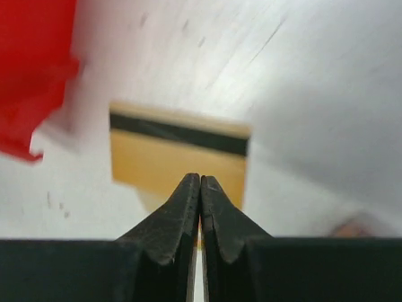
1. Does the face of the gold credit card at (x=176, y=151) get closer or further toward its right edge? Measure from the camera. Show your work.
Normal (right, down, forward): x=-0.37, y=0.37, z=-0.85
Result: closer
